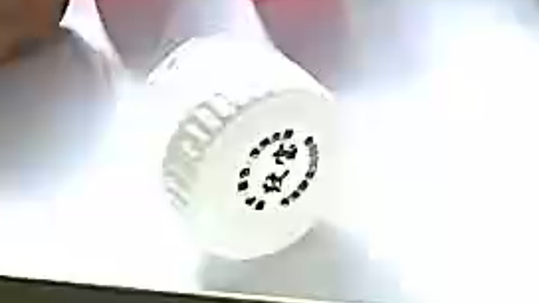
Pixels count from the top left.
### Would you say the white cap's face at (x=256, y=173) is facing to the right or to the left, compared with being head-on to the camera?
right

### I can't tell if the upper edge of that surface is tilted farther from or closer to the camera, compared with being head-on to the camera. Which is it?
closer

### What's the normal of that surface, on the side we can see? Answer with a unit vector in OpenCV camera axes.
x=0.48, y=0.45, z=-0.75

